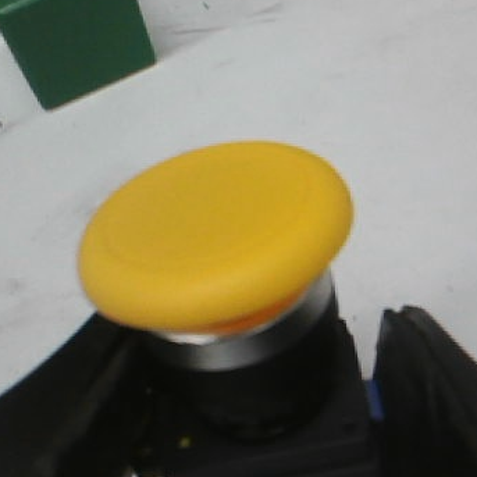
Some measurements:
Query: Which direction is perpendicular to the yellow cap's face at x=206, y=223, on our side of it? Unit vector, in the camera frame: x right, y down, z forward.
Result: [-0.20, -0.76, -0.62]
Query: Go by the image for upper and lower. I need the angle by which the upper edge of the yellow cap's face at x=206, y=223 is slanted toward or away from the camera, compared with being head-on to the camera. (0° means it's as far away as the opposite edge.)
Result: Away by 52 degrees.
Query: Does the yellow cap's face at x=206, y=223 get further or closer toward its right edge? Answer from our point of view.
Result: Closer.
